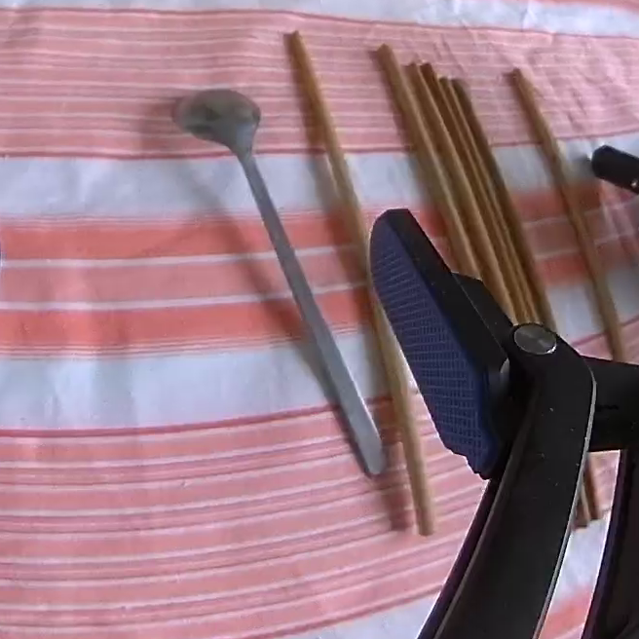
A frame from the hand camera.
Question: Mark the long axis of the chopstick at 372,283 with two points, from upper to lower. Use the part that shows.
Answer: 294,31 and 430,534

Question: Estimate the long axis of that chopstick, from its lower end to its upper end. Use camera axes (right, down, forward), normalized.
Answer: (-0.23, -0.95, 0.22)

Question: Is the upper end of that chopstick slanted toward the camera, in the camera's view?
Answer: No.

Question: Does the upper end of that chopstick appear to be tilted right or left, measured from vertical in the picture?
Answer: Left.

